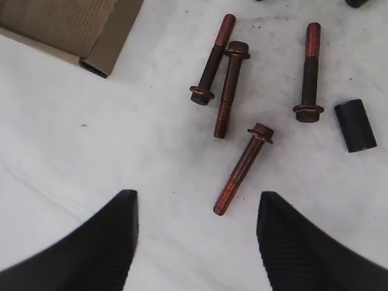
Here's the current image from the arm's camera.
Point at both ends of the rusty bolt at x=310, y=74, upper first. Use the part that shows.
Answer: x=315, y=22 and x=306, y=122
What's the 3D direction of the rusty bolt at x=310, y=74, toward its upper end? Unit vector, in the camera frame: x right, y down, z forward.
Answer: (0.14, -0.98, 0.13)
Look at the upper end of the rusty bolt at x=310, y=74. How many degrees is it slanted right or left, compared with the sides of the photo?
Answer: 5 deg right
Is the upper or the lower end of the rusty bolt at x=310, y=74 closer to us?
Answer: Lower
